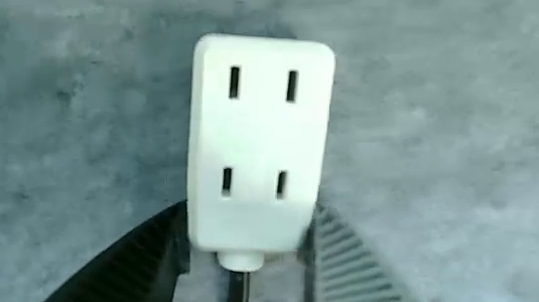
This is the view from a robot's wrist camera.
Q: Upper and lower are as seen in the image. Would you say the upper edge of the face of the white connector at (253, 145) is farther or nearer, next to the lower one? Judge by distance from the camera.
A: nearer
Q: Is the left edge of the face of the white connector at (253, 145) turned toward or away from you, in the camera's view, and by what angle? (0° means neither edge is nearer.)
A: toward by 6 deg
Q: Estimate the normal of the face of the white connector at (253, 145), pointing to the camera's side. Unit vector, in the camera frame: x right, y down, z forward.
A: x=0.14, y=0.36, z=-0.92
